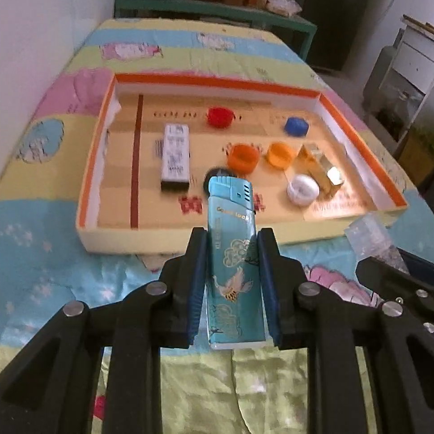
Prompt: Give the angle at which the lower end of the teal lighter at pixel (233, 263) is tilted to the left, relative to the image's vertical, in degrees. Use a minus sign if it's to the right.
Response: -2

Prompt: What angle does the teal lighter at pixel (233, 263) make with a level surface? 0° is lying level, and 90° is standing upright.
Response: 13 degrees.

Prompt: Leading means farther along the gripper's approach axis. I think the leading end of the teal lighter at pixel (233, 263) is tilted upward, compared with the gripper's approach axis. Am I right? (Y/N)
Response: Y

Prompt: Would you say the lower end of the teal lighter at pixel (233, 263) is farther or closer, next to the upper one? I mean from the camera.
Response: Closer.

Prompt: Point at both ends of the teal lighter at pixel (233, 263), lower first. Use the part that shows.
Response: (236, 348) and (230, 176)

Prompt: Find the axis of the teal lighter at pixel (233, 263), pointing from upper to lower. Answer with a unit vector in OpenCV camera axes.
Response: x=0.01, y=0.92, z=-0.39

